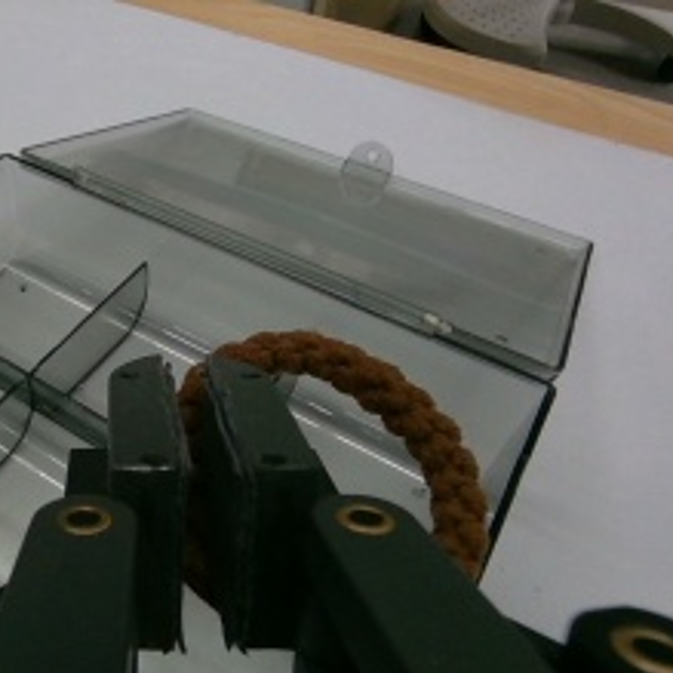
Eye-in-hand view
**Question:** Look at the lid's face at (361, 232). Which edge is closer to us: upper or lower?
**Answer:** the lower edge

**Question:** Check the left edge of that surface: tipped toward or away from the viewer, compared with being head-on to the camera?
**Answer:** toward

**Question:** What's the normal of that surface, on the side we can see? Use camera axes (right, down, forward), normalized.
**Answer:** x=0.20, y=-0.67, z=-0.71

